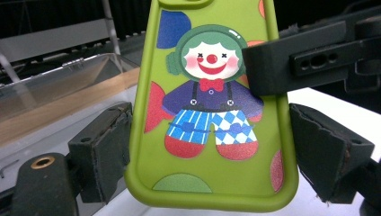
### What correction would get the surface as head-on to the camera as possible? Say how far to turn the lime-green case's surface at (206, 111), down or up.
turn it 19° down

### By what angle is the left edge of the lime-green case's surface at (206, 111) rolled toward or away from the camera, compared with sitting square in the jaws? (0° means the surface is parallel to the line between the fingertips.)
3° away

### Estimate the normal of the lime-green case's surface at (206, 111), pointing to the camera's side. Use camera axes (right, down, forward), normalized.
[-0.05, -0.35, -0.94]

